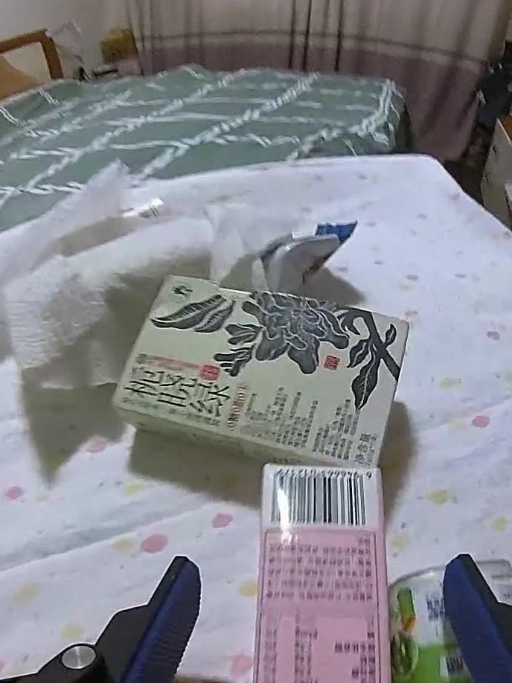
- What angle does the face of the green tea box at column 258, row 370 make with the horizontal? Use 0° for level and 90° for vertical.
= 20 degrees.
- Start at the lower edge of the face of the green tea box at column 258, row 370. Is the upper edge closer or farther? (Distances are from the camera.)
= Farther.
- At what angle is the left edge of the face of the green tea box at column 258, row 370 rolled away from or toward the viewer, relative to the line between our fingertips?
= Away by 2 degrees.
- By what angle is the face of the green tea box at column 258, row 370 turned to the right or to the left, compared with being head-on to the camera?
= Left by 9 degrees.
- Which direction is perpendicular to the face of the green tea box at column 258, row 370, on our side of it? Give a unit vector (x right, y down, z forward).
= [-0.14, -0.48, -0.86]
